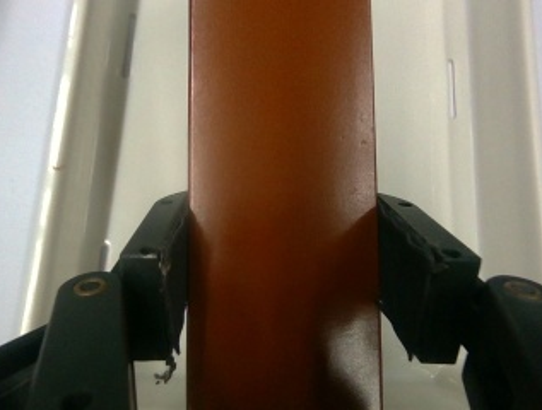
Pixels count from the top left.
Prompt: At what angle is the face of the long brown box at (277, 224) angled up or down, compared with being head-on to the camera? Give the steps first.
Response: Normal (right, down, forward): [0.08, -0.08, -0.99]
Result: 1° up.

